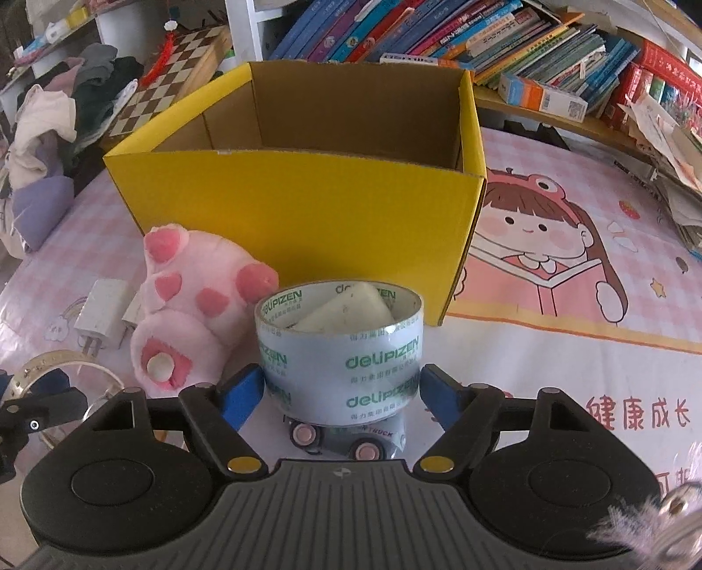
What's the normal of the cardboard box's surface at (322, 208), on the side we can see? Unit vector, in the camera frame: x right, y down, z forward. x=-0.26, y=0.76, z=-0.59
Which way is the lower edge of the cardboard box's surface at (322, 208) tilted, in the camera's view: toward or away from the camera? Away
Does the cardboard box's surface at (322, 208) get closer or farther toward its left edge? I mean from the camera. Farther
